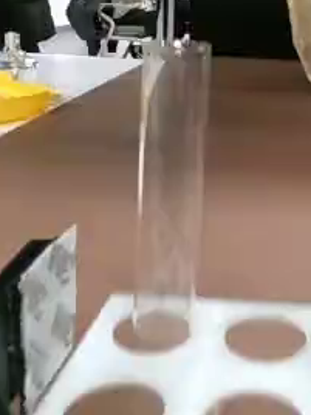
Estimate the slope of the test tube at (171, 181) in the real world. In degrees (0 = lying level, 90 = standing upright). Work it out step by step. Ends: upper (176, 38); lower (165, 338)
Axis, lower to upper (right, down, forward): x=0.01, y=-0.91, z=-0.41
Up: x=-0.01, y=-0.92, z=-0.38
Result: 88 deg
